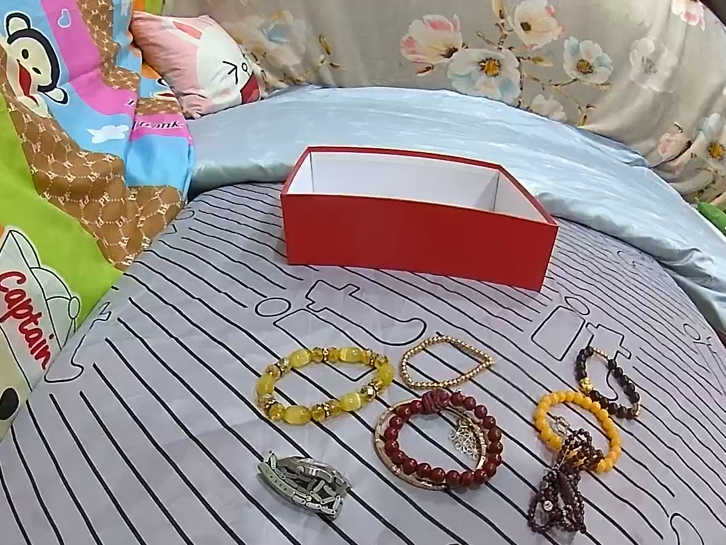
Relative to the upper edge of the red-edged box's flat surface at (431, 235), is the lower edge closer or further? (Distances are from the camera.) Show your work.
Normal (right, down, forward): [-0.03, 0.52, -0.86]
Result: Further.

